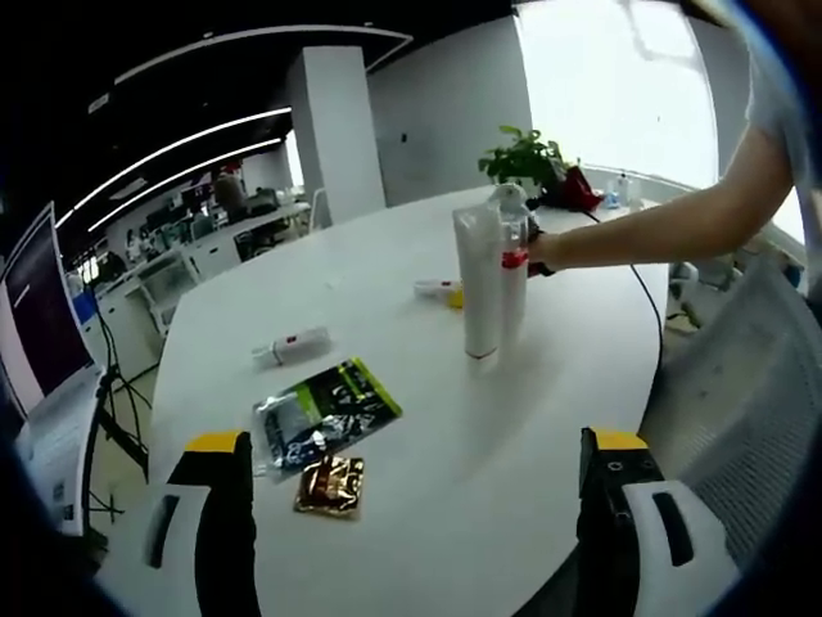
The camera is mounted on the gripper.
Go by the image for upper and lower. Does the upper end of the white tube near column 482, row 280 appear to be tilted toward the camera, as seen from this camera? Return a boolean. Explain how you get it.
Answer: Ends: upper column 477, row 204; lower column 483, row 357
Axis, lower to upper (right, down, forward): [-0.15, -0.87, -0.48]
Result: True
